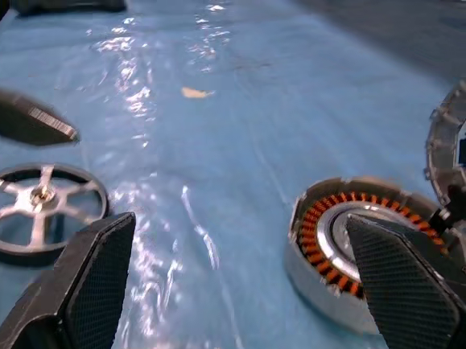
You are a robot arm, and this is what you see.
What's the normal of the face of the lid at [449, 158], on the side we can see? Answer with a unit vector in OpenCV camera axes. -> [-0.77, 0.12, -0.63]
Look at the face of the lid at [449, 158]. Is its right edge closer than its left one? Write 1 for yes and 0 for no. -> 1
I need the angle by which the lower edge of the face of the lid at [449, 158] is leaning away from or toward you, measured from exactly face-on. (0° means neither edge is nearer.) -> 5° away
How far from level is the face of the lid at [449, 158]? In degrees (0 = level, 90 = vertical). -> 72°
